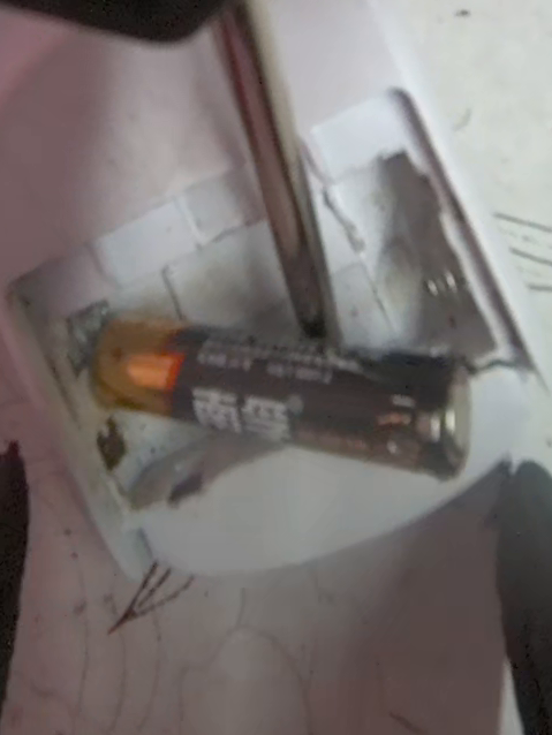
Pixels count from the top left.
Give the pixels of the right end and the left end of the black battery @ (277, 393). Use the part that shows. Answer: (467, 437) and (94, 350)
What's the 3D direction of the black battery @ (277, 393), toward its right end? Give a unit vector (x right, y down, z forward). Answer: x=0.93, y=0.18, z=-0.32
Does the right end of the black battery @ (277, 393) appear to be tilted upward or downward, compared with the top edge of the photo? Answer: downward
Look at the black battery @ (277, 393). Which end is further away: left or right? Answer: the left end
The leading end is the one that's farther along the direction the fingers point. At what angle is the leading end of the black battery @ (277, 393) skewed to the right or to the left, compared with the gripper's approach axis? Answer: 67 deg to the left
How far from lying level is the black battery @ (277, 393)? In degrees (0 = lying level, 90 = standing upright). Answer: 16 deg
